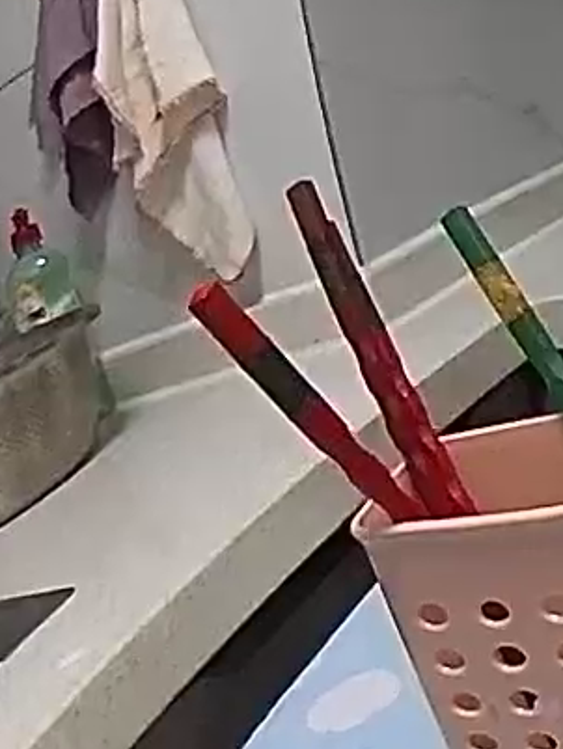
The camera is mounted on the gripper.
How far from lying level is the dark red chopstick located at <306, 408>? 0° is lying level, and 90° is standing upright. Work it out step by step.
Ends: upper <196, 288>; lower <420, 527>
Axis, lower to upper (right, down, forward): x=-0.64, y=-0.66, z=-0.39
Up: x=-0.35, y=-0.91, z=-0.21
Result: 65°
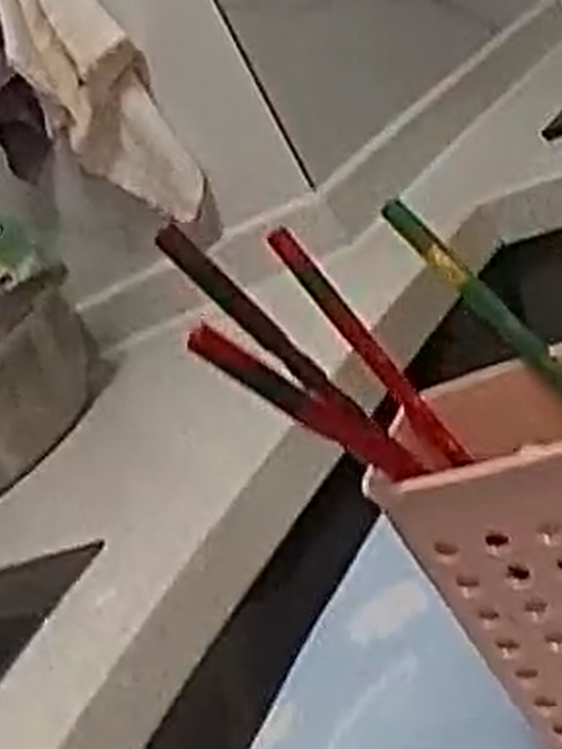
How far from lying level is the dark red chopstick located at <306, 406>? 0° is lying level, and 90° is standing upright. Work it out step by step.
Ends: right <426, 477>; left <188, 333>
Axis, left to right (right, down, forward): x=0.76, y=0.46, z=0.46
Up: x=-0.51, y=-0.81, z=-0.29
Result: 64°
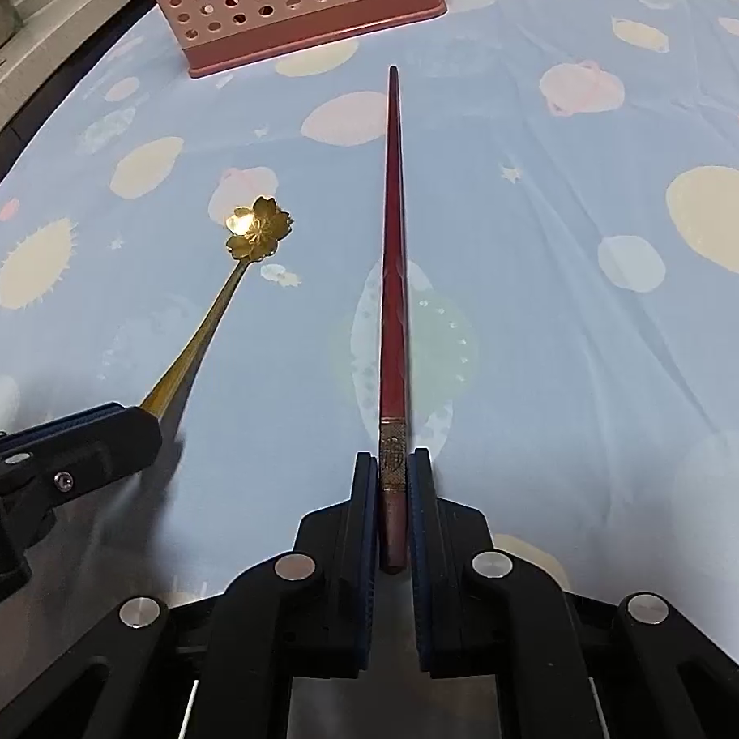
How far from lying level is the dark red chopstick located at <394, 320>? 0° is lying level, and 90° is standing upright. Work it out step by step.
Ends: lower <395, 574>; upper <394, 66>
Axis, upper to lower (right, down, forward): x=-0.02, y=0.86, z=-0.50
Up: x=-0.24, y=-0.45, z=-0.86
Result: 3°
